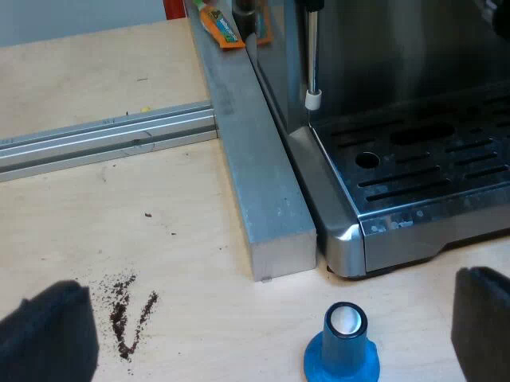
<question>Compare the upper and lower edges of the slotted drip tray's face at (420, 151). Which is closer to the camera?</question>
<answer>the lower edge</answer>
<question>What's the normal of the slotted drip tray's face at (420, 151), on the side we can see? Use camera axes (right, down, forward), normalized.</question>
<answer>[-0.07, -0.69, -0.72]</answer>
